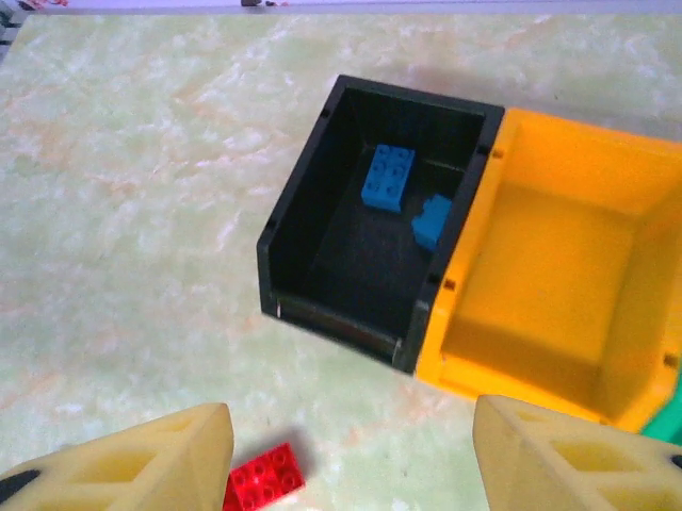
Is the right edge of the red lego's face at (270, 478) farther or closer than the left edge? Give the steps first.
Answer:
Normal (right, down, forward): (-0.20, -0.34, -0.92)
Result: Closer.
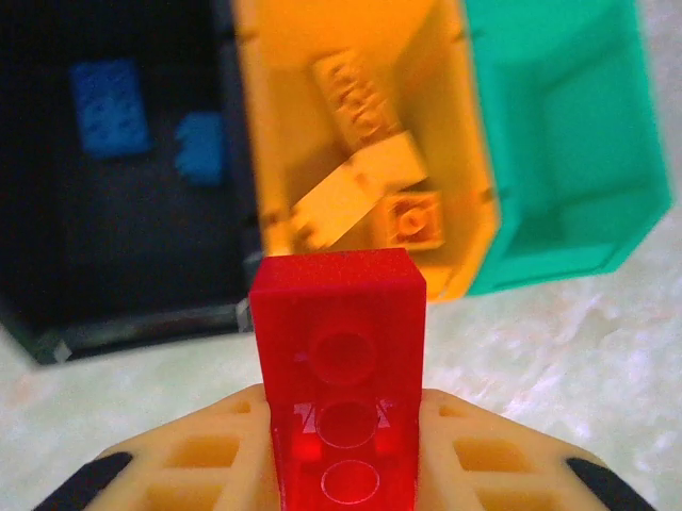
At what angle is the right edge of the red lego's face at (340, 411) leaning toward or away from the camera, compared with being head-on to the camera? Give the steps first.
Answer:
Normal (right, down, forward): (0.06, 0.29, -0.95)
Result: 4 degrees away.
